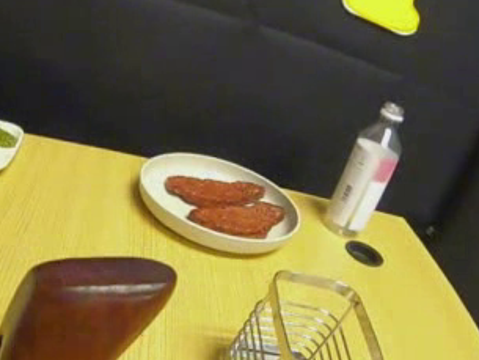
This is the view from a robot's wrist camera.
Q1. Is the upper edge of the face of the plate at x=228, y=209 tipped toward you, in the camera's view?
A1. Nope.

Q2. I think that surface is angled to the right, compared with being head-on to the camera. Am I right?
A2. Yep.

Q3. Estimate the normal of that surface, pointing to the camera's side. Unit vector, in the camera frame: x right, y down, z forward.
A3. x=0.28, y=-0.87, z=-0.42

